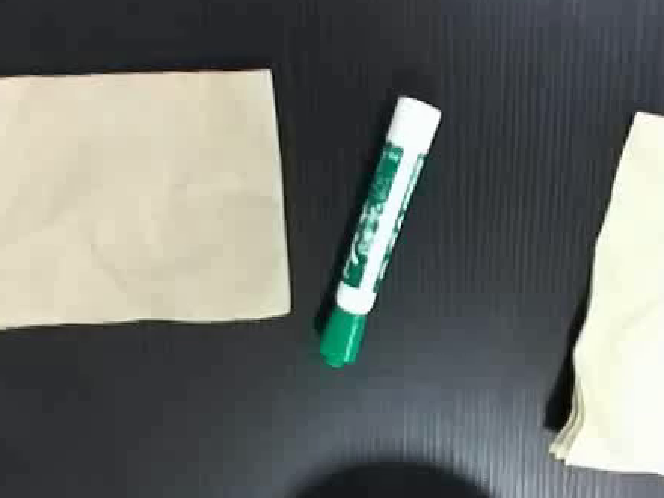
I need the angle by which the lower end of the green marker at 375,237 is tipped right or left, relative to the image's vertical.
left by 19°
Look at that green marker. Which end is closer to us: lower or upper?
the upper end
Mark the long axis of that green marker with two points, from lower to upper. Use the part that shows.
331,366 and 421,101
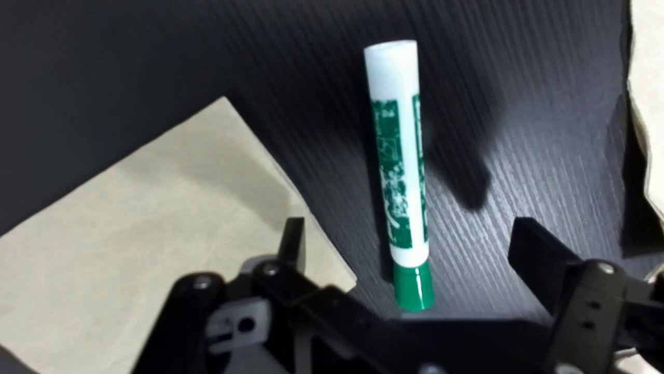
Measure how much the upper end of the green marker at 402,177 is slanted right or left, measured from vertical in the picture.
left by 6°
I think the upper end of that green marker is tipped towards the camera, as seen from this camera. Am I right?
yes
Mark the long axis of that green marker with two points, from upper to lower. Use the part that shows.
388,42 and 416,311
